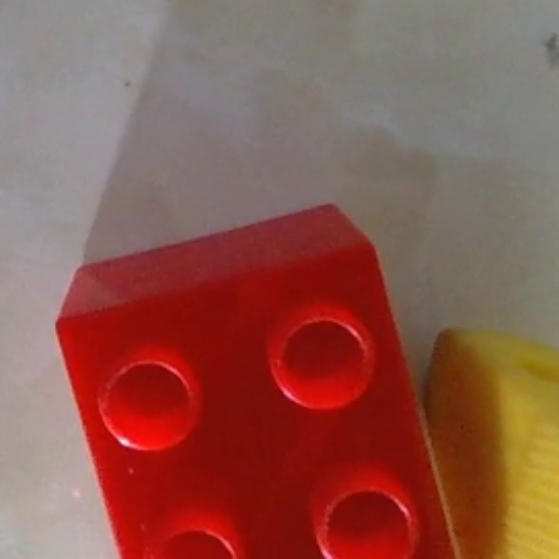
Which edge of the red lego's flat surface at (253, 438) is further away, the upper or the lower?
lower
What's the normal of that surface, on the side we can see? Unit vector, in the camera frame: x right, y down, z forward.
x=0.11, y=0.24, z=-0.96
